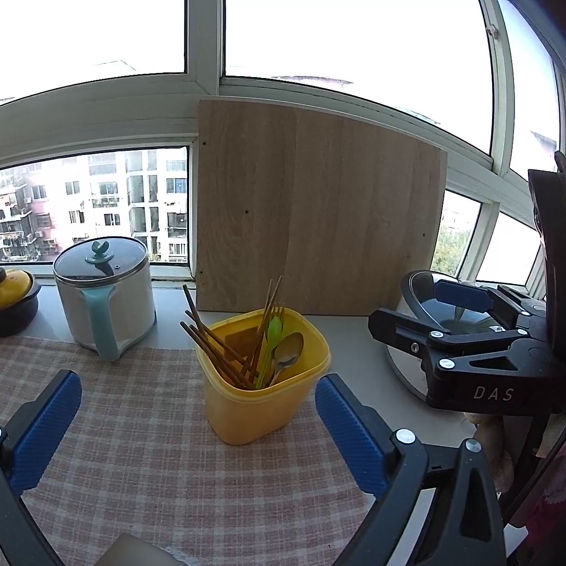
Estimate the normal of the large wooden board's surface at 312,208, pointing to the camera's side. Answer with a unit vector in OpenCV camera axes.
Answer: x=0.21, y=0.40, z=-0.89
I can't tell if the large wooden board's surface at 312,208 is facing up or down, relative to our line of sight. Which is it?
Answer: Down
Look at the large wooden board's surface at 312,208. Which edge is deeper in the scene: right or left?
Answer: The right edge
